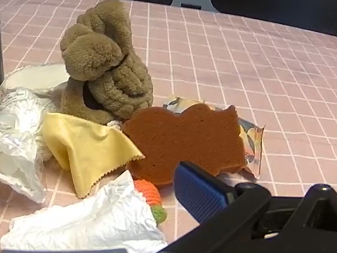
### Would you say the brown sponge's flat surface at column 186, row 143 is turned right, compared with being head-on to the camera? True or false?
true

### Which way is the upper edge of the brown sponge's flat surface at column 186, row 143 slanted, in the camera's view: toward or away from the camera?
away from the camera

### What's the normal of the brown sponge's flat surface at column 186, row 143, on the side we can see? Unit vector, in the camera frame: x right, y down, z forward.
(0.18, -0.28, -0.94)

